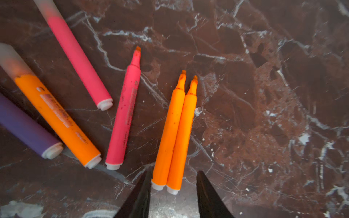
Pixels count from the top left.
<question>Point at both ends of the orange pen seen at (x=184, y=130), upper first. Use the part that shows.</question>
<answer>(x=196, y=75) and (x=171, y=193)</answer>
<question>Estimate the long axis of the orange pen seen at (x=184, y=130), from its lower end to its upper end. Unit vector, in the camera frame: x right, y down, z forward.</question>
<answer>[0.24, -0.95, 0.21]</answer>
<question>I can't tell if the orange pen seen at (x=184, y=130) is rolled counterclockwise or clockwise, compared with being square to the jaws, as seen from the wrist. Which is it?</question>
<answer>CW.</answer>
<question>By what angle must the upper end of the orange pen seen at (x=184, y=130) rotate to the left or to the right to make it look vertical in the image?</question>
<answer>Turn it left by 12 degrees.</answer>
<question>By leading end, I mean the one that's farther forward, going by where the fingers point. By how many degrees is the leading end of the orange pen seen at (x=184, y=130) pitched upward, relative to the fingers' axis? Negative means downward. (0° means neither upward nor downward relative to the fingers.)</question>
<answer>51</answer>
